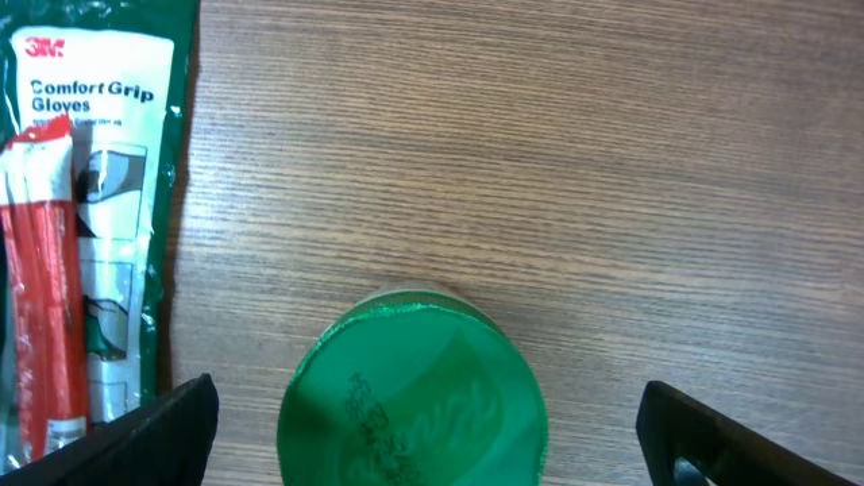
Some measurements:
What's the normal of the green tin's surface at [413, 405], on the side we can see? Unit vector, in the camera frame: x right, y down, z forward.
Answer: [0.05, 0.06, -1.00]
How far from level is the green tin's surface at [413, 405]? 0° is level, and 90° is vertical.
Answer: 5 deg
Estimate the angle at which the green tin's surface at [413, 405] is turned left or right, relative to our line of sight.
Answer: 0 deg
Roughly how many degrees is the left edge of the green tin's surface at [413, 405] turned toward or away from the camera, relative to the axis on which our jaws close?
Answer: 2 deg toward the camera
